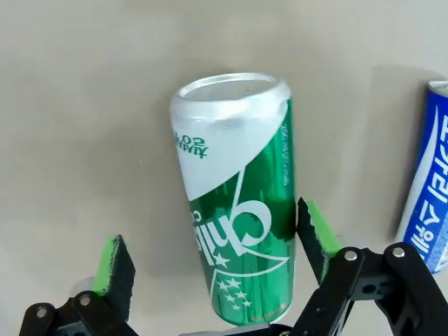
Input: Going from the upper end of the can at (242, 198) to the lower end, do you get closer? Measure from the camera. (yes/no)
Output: no
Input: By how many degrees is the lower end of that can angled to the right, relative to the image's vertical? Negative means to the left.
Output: 7
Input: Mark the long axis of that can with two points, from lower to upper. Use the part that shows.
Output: (255, 323) and (224, 74)
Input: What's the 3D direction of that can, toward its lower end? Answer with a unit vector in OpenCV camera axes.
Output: (0.14, 0.88, 0.46)
